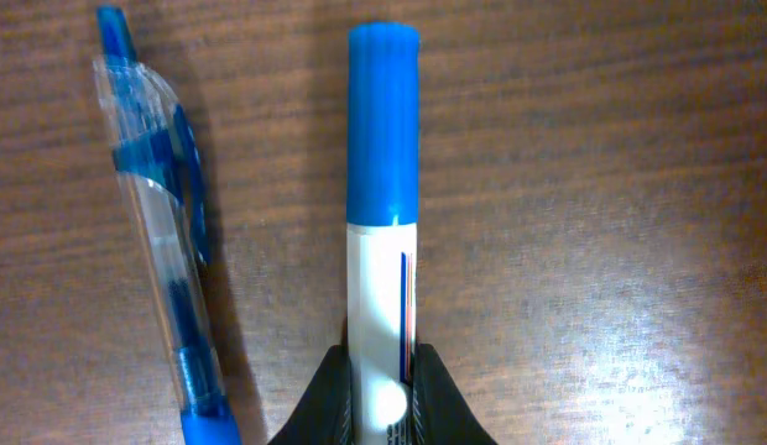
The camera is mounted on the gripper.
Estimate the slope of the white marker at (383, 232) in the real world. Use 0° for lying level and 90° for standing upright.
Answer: 4 degrees
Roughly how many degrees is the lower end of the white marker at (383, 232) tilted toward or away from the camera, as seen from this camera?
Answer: away by 8 degrees
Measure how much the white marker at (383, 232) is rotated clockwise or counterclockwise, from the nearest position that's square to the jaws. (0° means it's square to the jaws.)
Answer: 0 degrees
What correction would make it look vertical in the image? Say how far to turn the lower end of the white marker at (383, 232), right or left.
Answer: turn it right by 1 degree
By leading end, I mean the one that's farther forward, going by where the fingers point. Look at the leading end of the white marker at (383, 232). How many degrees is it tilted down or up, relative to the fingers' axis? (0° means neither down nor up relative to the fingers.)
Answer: up by 69 degrees
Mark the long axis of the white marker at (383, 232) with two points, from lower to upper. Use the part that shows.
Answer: (379, 444) and (386, 24)
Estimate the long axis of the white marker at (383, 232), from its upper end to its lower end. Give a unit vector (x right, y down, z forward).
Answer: x=-0.02, y=1.00, z=0.08
